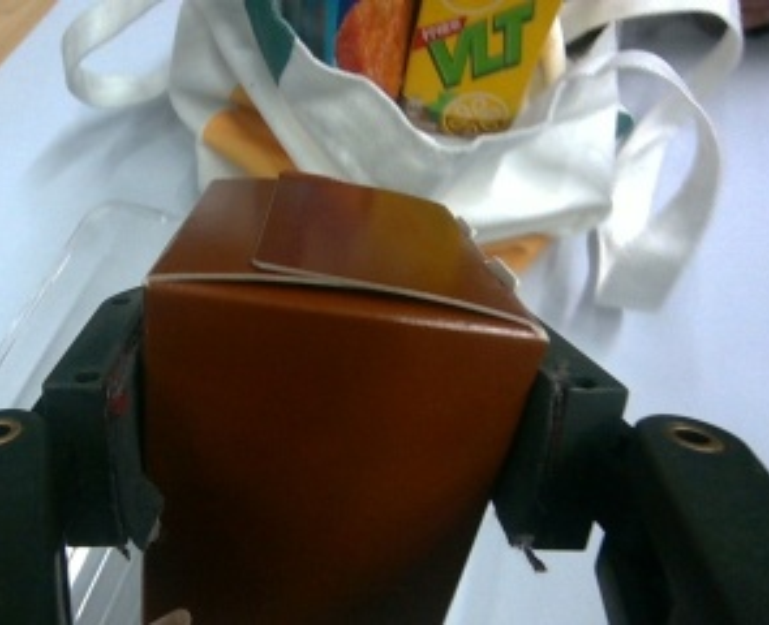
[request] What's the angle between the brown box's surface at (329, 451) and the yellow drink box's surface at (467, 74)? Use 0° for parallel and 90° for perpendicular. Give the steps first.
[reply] Normal (right, down, forward): (0.15, 0.40, -0.91)
Other normal: (-0.14, 0.83, -0.54)
Result: 37°
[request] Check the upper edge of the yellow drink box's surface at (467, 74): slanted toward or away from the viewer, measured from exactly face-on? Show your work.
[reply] Normal (right, down, forward): (-0.14, 0.83, -0.54)
Result: toward the viewer
